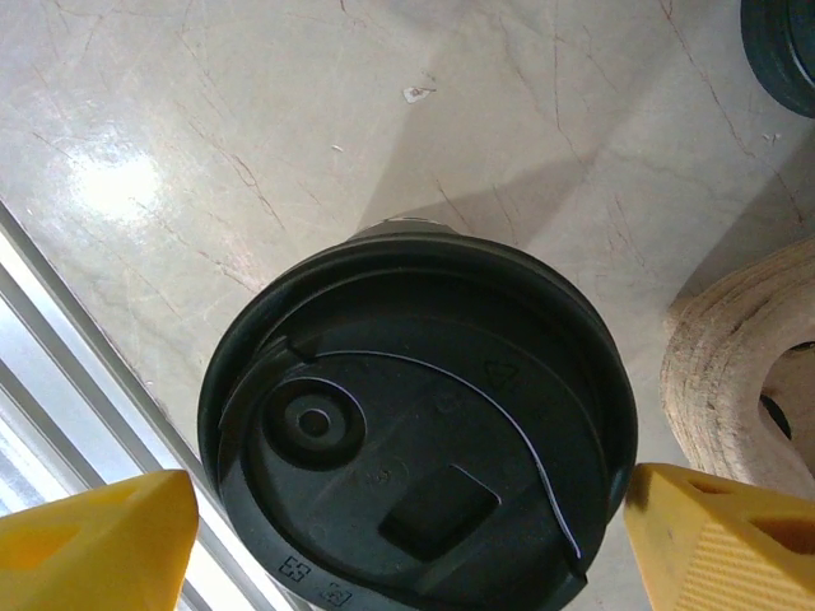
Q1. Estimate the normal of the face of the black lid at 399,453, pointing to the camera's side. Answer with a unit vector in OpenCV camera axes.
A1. x=-0.07, y=0.31, z=-0.95

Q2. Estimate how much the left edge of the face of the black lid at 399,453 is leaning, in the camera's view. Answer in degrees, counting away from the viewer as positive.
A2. 6

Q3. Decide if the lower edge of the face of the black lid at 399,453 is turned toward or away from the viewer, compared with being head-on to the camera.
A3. Away.

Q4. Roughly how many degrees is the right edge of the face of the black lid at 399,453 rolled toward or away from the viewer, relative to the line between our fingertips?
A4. Toward by 4°.

